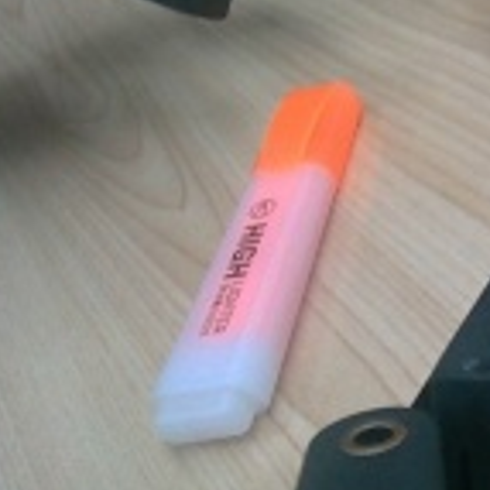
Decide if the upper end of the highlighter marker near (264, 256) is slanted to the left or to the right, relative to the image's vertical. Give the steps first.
Ends: upper (332, 79); lower (190, 446)
Result: to the right
